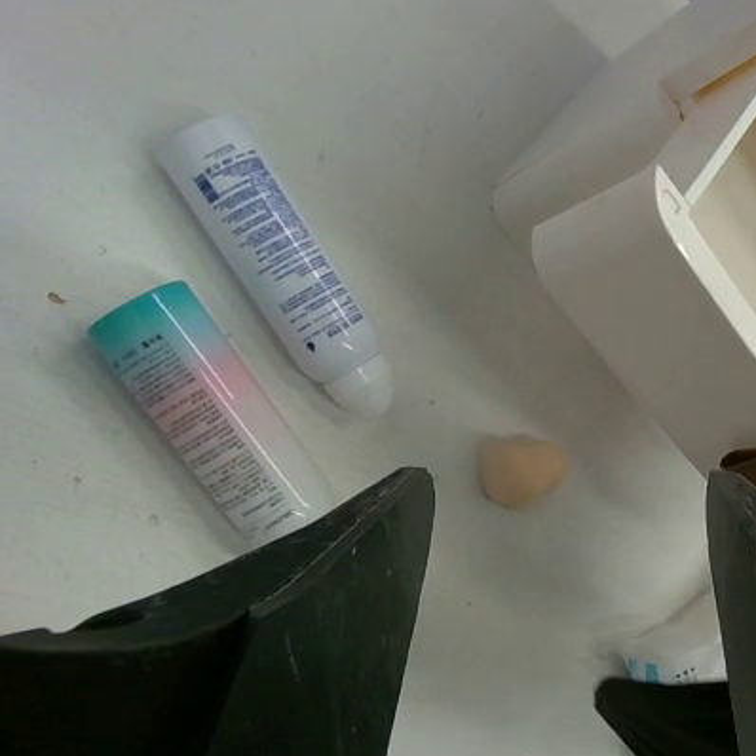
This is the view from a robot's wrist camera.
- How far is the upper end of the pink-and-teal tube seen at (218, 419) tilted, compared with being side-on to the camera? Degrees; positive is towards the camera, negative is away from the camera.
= 2
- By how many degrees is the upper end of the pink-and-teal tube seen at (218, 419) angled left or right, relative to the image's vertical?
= 35 degrees left
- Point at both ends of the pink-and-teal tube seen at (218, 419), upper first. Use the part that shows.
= (134, 298) and (297, 532)
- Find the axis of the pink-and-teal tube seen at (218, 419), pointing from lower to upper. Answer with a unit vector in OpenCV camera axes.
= (-0.52, -0.85, -0.08)
